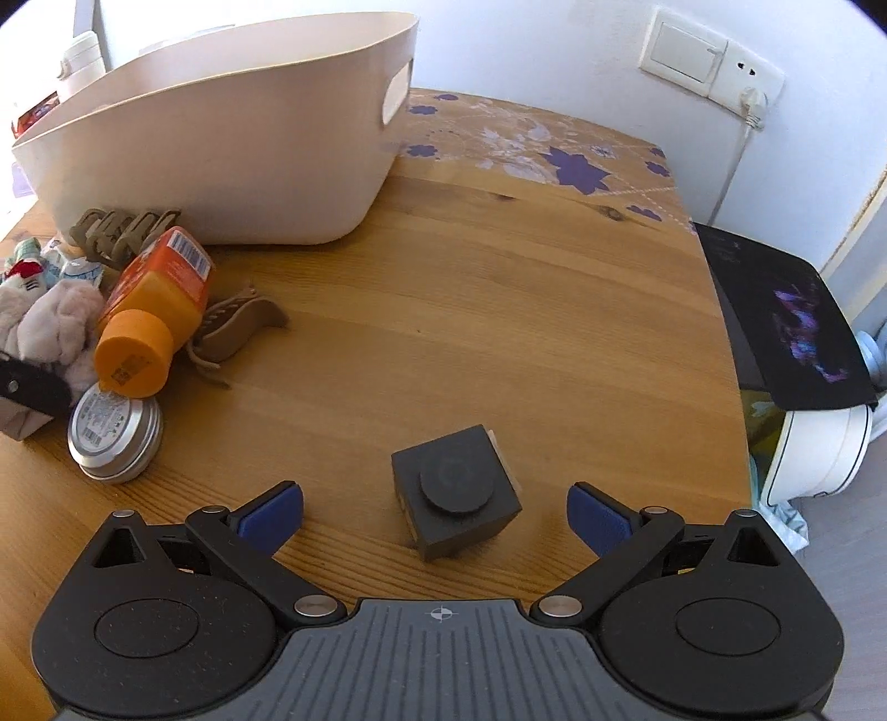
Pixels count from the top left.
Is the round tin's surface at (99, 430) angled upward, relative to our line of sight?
Yes.
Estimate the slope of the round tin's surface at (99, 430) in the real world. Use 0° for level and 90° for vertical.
6°.
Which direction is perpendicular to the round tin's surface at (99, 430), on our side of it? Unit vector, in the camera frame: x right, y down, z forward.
x=0.14, y=-0.49, z=-0.86
